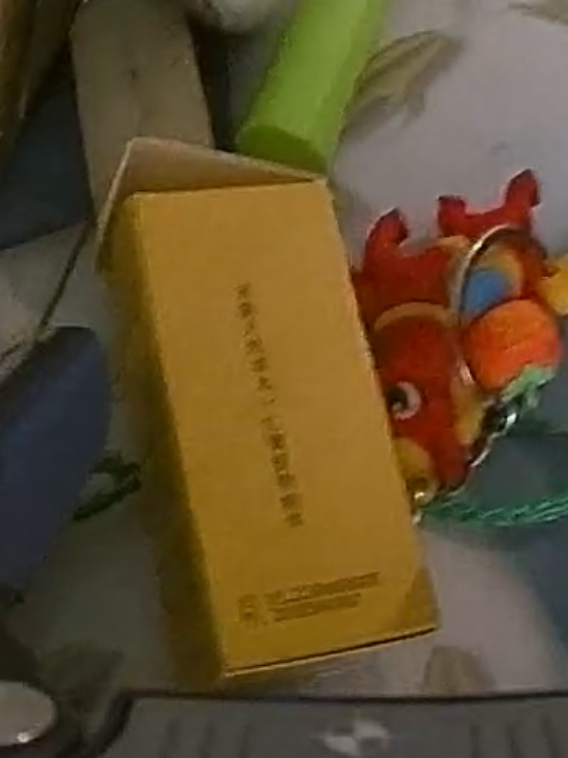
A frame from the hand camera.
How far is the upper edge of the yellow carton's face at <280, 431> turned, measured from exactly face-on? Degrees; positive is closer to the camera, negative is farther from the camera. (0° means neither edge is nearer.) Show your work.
Normal (right, down, forward): (0.21, -0.36, -0.91)
Result: -19

